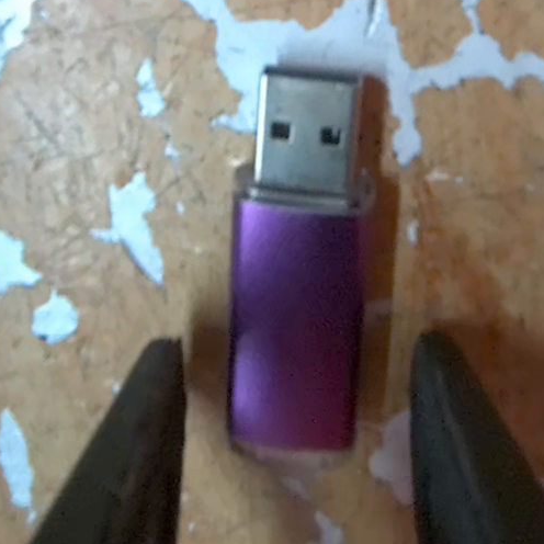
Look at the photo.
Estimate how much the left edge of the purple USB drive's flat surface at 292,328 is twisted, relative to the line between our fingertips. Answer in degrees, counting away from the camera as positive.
4
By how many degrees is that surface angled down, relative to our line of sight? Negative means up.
36
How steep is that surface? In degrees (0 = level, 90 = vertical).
1 deg
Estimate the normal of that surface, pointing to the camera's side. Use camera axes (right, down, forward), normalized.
[-0.12, 0.53, -0.84]
